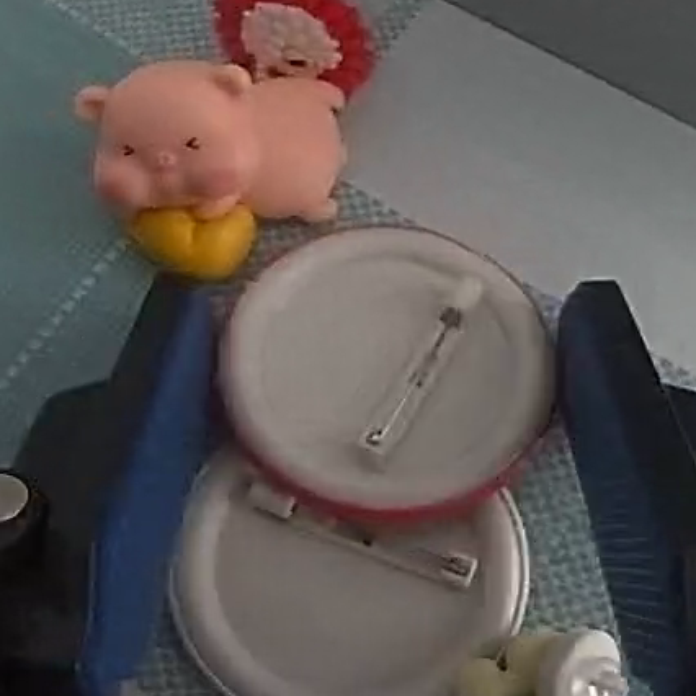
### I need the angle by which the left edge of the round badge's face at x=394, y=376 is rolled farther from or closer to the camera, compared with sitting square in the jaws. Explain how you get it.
Normal (right, down, forward): [-0.03, -0.46, -0.89]
Line between the fingertips: [1.00, 0.01, -0.04]
Result: 0°.

